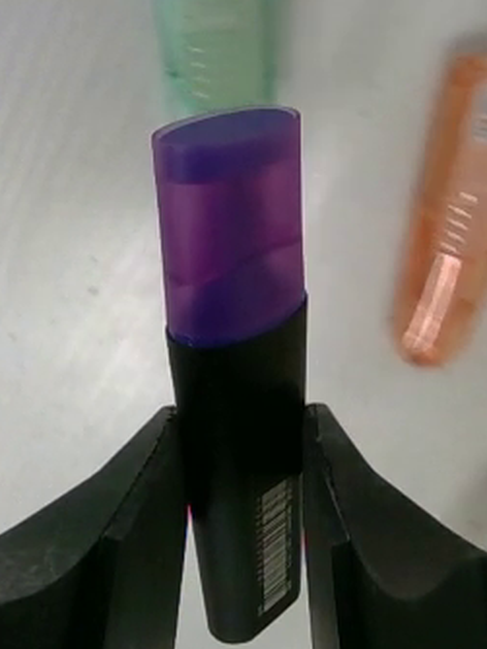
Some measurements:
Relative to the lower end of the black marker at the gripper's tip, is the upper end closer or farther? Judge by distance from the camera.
closer
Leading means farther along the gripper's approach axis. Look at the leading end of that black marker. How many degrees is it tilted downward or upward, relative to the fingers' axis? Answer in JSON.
{"direction": "up", "degrees": 69}
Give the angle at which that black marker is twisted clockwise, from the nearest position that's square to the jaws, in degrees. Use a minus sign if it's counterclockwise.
0
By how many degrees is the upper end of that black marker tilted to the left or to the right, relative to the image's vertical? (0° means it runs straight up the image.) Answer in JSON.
{"direction": "left", "degrees": 3}
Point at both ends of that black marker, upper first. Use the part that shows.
<224, 108> and <250, 641>
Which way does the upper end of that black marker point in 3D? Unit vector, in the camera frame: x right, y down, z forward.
(-0.04, -0.88, -0.48)
